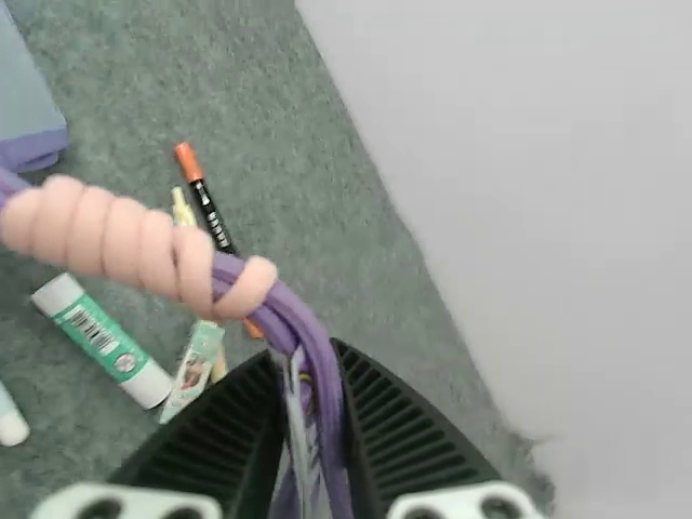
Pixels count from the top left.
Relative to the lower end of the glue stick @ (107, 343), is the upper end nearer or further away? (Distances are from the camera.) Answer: Nearer.
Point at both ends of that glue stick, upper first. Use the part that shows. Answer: (47, 283) and (163, 399)
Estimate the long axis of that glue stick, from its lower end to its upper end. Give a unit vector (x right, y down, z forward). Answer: (-0.50, -0.77, -0.40)
